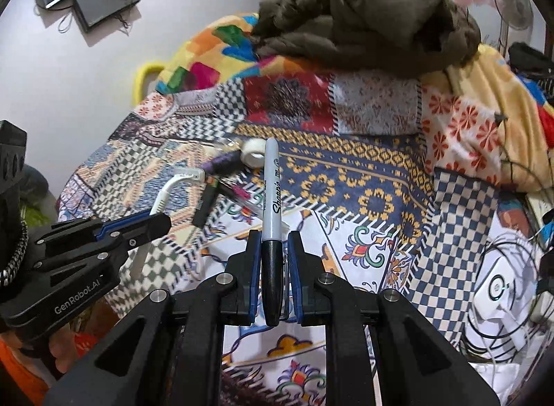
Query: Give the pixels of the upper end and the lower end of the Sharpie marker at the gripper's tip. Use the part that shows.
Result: (272, 138) and (272, 326)
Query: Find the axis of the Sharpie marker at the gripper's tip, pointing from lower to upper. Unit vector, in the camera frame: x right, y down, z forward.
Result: x=-0.01, y=-0.81, z=0.58
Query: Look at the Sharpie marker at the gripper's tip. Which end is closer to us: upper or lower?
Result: The lower end
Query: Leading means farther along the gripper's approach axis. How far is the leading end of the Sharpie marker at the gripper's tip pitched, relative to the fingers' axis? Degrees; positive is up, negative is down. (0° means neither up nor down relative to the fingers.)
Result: 35
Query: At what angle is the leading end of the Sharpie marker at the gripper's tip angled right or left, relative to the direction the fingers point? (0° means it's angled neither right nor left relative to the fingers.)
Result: 0 degrees
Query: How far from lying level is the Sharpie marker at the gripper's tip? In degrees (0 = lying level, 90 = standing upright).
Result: 3 degrees
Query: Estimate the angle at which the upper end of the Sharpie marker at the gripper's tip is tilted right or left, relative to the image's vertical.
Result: 0 degrees
